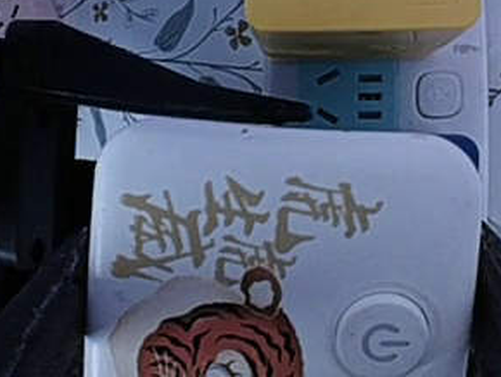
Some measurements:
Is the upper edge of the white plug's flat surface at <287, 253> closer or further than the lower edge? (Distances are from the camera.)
closer
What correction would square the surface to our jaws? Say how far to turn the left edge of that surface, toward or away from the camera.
turn it toward the camera by 1°
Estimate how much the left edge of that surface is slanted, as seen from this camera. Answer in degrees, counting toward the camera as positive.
0
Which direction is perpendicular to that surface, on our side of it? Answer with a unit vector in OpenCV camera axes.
[-0.07, 0.20, -0.98]
